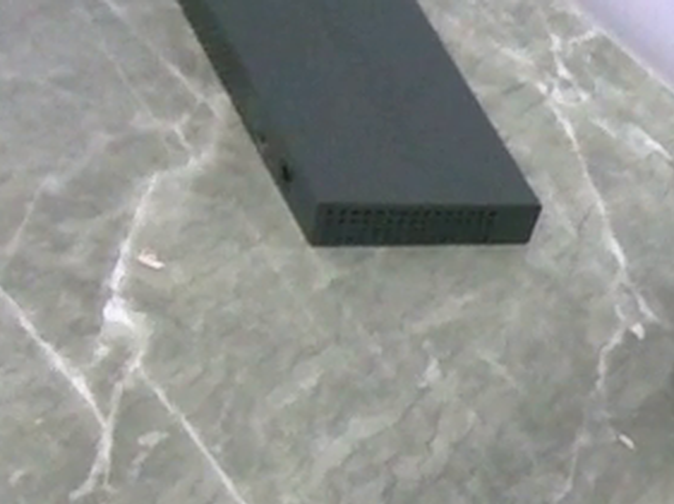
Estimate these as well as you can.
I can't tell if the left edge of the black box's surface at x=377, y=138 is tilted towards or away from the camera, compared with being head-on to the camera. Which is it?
towards
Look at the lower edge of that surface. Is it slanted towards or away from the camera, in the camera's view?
towards
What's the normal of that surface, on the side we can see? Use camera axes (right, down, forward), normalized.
x=0.16, y=-0.72, z=-0.68
